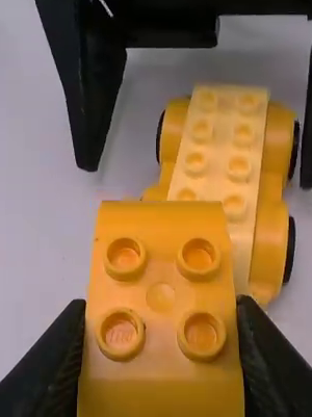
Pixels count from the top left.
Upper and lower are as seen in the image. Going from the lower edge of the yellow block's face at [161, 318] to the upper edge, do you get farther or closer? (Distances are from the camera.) Farther
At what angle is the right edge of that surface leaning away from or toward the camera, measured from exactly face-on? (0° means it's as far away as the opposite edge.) Toward the camera by 2°
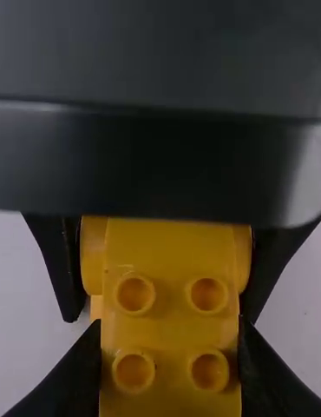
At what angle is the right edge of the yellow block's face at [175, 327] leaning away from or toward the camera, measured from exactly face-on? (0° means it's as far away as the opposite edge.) Away from the camera by 4°
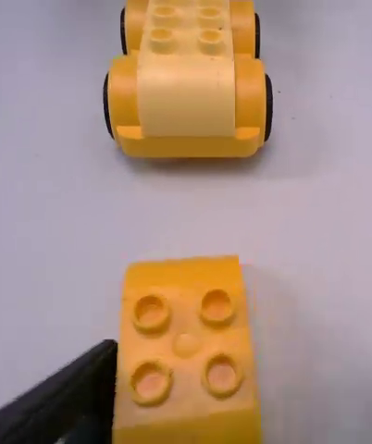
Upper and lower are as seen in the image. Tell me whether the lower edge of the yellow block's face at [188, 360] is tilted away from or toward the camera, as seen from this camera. Toward the camera
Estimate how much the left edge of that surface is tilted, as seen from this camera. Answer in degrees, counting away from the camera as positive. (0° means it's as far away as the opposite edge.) 4
